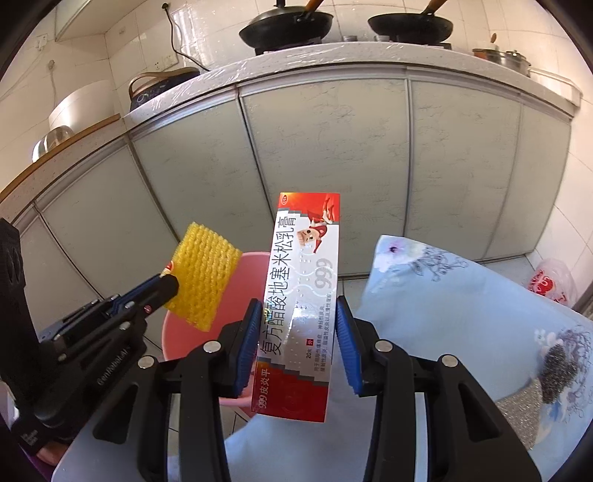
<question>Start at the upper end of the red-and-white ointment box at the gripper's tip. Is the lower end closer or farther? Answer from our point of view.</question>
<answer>Closer</answer>
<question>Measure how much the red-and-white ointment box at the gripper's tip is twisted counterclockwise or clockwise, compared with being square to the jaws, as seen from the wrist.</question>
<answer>6 degrees CW</answer>
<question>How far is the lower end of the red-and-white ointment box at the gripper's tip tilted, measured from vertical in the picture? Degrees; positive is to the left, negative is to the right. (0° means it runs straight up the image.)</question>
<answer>5</answer>
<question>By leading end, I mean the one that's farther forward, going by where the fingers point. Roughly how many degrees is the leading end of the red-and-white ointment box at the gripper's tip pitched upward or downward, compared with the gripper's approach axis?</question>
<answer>52 degrees up</answer>
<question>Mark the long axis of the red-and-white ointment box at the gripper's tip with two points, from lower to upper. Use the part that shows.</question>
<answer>(x=288, y=420) and (x=307, y=191)</answer>
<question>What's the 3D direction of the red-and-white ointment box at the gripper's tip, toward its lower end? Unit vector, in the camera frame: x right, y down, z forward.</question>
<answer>(-0.08, 0.91, -0.41)</answer>
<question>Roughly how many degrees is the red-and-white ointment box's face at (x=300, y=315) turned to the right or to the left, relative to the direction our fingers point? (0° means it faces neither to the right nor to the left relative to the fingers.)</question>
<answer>11 degrees left</answer>
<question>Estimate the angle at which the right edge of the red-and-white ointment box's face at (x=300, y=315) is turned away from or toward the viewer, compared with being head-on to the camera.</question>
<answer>8 degrees toward</answer>
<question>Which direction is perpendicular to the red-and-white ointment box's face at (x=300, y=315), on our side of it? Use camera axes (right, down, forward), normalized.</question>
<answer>(-0.15, -0.42, -0.90)</answer>
